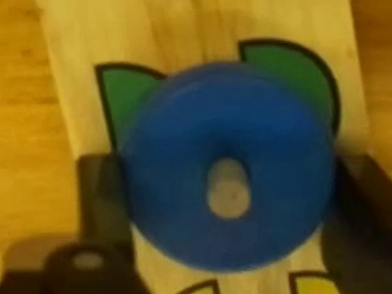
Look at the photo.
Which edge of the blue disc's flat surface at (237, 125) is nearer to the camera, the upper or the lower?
the upper edge
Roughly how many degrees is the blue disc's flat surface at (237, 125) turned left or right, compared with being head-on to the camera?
right by 5 degrees
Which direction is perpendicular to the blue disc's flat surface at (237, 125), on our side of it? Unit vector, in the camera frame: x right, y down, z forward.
(0.04, 0.23, -0.97)
